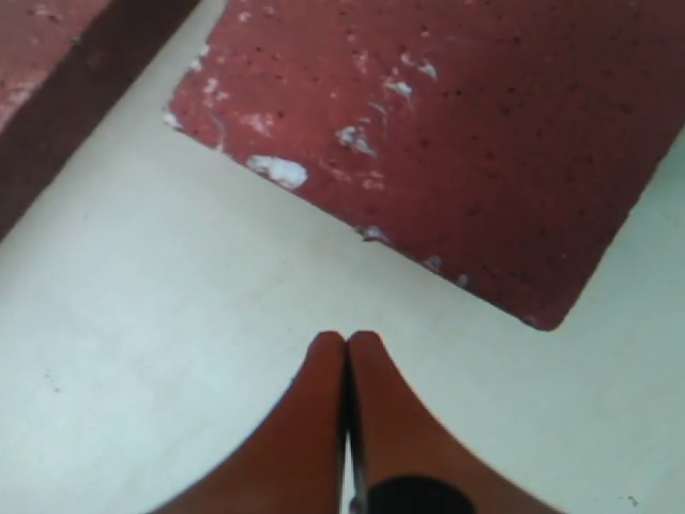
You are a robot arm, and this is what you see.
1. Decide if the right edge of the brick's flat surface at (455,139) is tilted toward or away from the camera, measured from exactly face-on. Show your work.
Normal (right, down, forward): (0.09, 0.11, -0.99)
Result: Away
